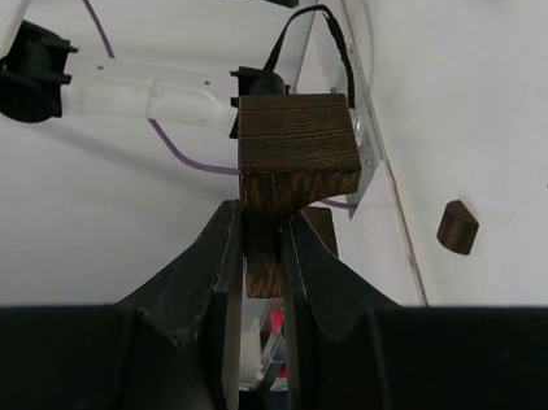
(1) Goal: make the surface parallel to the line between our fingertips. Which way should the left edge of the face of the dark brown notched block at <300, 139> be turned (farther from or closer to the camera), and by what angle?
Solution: turn it closer to the camera by 2 degrees
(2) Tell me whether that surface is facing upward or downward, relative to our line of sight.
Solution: upward
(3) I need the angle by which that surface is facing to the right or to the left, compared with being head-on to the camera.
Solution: 0 degrees
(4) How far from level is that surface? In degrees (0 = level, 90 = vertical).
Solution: 79 degrees
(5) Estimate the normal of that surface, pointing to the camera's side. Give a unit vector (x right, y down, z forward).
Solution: [-0.03, -0.63, -0.77]
